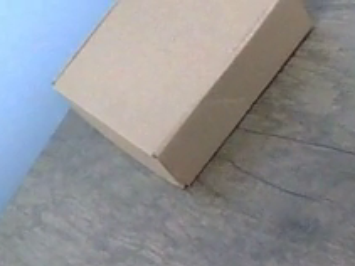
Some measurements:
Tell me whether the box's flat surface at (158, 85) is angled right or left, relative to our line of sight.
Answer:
Left.
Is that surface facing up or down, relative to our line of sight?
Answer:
Up.
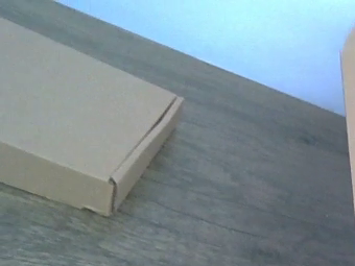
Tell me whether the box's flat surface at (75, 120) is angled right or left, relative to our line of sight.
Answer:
Right.
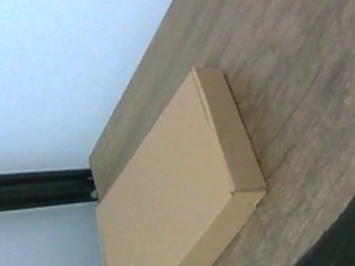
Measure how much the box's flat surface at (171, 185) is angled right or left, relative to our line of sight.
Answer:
Left by 62 degrees.
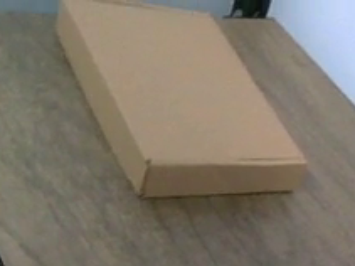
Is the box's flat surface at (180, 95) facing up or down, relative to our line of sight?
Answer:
Up.
